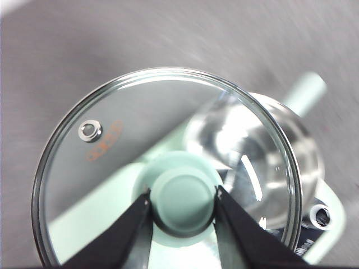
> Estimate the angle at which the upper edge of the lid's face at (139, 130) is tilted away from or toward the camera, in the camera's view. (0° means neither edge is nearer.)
7° away
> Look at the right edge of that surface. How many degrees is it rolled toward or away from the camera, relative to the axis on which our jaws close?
8° away
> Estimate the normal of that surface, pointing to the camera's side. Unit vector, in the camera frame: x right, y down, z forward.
[0.12, -0.11, -0.99]
